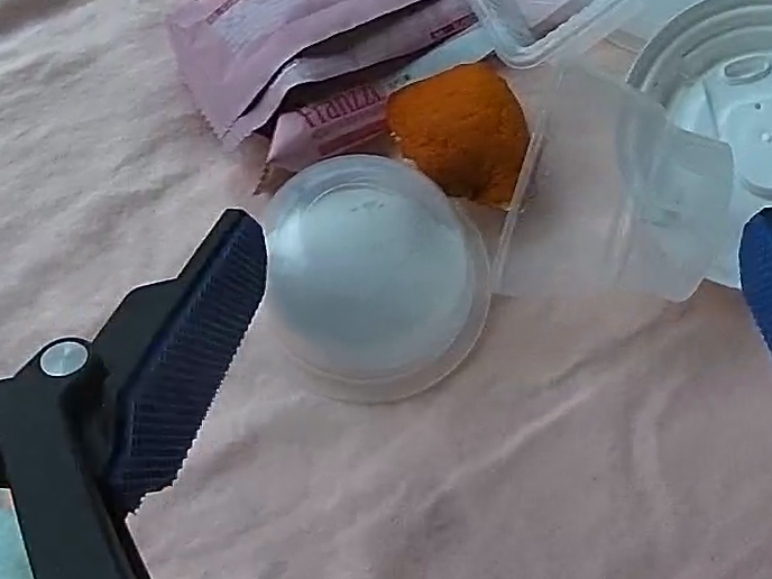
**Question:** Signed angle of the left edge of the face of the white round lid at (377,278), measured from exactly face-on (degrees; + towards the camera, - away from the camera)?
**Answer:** 17

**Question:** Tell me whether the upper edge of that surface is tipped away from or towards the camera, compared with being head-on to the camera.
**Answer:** Towards.

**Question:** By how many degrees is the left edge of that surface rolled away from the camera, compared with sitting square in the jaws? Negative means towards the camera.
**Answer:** -25

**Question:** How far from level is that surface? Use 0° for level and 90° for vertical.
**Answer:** 39 deg.

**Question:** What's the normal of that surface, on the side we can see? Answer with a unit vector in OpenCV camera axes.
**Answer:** (0.29, 0.30, -0.91)

